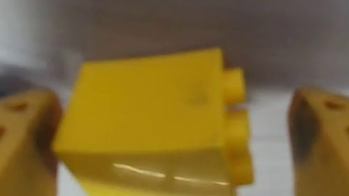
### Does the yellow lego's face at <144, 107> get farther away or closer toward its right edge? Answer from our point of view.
closer

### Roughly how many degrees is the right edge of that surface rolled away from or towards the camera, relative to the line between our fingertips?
11° towards

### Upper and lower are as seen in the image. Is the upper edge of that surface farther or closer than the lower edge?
farther

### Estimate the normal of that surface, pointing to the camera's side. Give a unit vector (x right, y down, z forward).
x=-0.20, y=-0.69, z=-0.70

